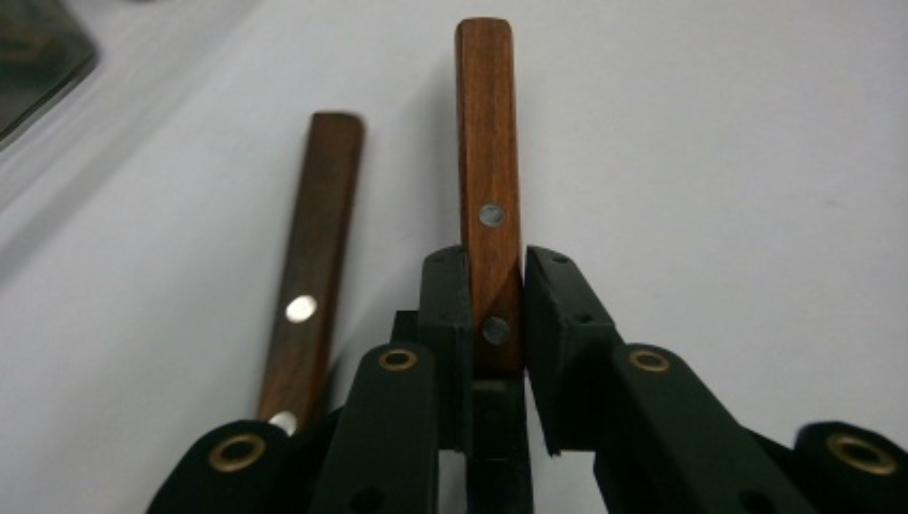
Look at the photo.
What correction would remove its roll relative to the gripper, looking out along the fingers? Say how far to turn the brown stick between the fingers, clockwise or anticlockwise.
Turn it clockwise by 2 degrees.

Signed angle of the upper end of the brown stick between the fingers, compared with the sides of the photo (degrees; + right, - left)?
-3

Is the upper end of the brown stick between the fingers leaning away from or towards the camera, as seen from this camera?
Away from the camera.

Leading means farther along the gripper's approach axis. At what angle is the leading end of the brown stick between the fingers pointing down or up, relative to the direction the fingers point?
Up by 61 degrees.

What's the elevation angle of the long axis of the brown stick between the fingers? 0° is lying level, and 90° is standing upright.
12 degrees.

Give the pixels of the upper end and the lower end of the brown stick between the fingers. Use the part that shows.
(481, 19) and (498, 377)

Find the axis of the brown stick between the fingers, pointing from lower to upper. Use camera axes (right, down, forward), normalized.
[-0.03, -0.98, 0.20]

